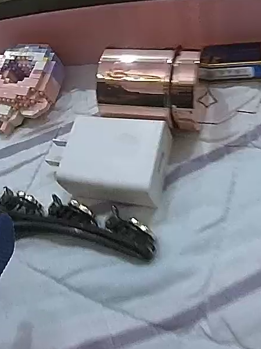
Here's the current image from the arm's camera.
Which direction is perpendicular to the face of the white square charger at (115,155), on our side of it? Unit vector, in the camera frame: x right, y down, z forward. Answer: (-0.28, -0.43, -0.86)
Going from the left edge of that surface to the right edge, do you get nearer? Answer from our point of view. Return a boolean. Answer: true
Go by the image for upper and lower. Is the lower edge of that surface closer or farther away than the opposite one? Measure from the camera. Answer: closer
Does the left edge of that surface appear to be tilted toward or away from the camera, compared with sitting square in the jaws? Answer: away
